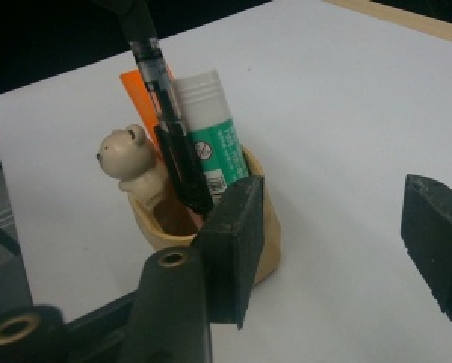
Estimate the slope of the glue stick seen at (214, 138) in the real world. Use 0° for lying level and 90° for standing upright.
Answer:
60 degrees
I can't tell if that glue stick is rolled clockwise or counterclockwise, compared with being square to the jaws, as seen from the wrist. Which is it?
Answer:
Counterclockwise
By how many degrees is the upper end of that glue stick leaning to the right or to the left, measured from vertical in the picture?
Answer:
To the left by 18 degrees
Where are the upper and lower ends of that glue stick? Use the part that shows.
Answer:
(194, 74) and (233, 197)
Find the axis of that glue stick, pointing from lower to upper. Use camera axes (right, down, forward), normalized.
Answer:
(-0.29, -0.93, -0.23)
